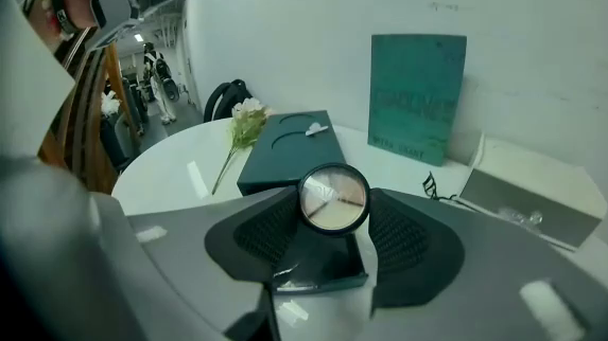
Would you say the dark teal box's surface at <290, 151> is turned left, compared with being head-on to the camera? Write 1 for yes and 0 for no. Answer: 1
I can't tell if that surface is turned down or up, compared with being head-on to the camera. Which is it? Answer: Up.
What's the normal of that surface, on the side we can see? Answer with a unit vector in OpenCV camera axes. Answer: x=-0.13, y=-0.75, z=-0.65
